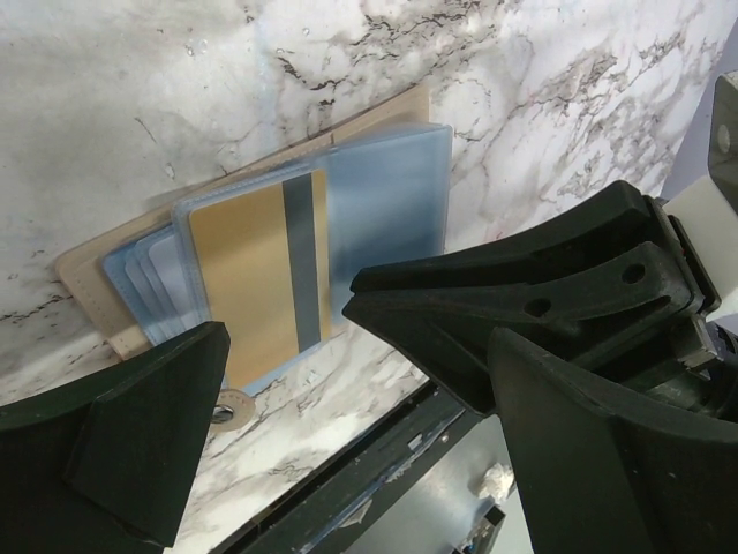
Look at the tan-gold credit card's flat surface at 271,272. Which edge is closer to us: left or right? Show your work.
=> Normal (right, down, forward): (0.65, 0.46, -0.60)
Result: left
